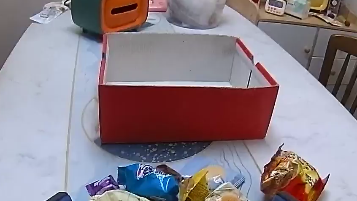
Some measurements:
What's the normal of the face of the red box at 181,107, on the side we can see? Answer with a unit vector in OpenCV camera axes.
x=0.15, y=0.59, z=-0.80
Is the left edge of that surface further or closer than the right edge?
Closer.
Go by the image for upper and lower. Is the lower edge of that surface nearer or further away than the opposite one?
Further away.
